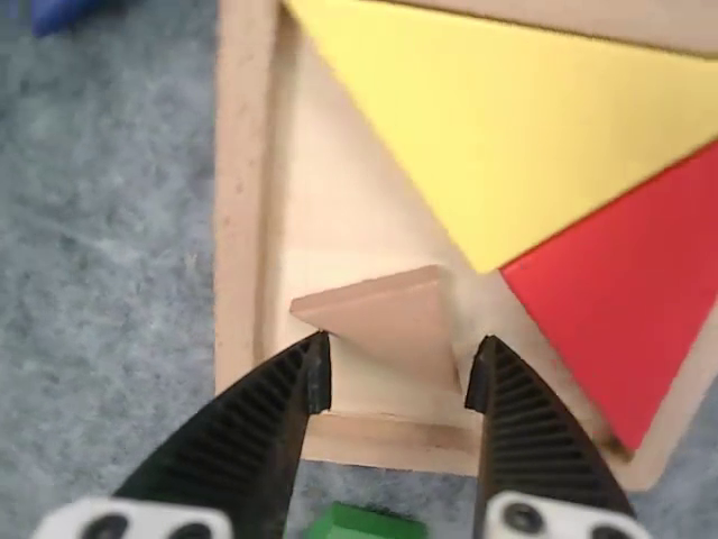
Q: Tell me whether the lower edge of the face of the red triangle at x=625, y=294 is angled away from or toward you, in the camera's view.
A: Away from me
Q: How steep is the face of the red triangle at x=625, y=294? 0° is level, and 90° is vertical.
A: 1°
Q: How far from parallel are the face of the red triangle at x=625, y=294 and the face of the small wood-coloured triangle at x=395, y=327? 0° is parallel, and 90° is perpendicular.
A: 10°
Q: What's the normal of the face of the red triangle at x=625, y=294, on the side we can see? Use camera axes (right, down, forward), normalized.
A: x=-0.05, y=0.46, z=-0.89
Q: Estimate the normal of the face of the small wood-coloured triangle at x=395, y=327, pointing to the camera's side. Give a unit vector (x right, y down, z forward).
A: x=-0.11, y=0.60, z=-0.79
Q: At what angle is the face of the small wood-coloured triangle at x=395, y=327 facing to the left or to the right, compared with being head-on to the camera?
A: To the left by 4°
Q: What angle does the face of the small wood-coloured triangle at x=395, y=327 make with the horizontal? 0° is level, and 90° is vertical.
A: 11°
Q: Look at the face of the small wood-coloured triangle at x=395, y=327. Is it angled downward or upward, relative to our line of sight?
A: Downward
